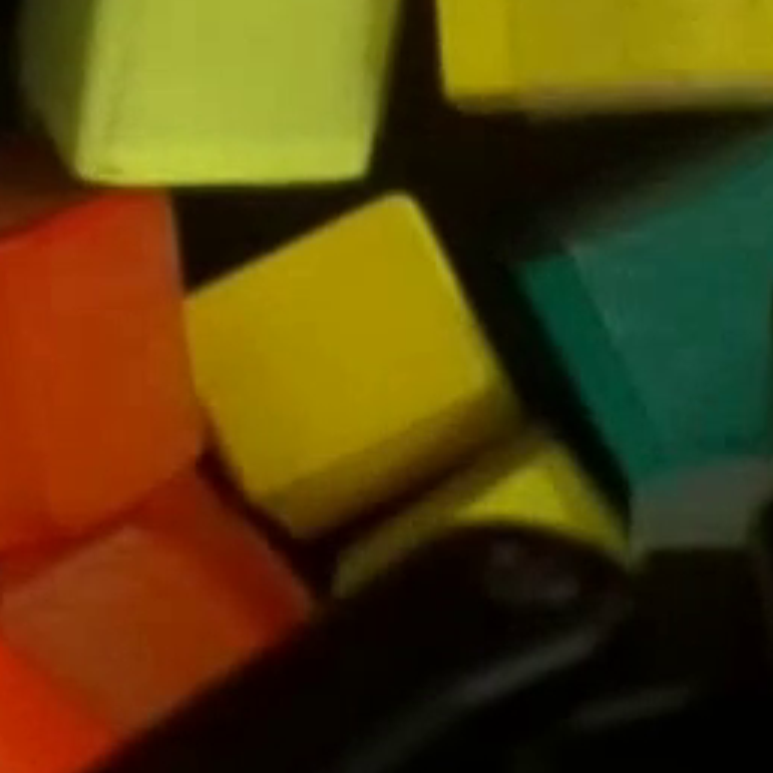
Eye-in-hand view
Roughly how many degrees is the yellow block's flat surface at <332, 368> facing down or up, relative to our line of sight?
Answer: 8° down
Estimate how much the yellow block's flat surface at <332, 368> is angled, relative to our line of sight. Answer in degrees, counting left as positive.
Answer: 0
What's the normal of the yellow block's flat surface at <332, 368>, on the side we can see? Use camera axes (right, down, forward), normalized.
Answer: [0.03, 0.15, -0.99]
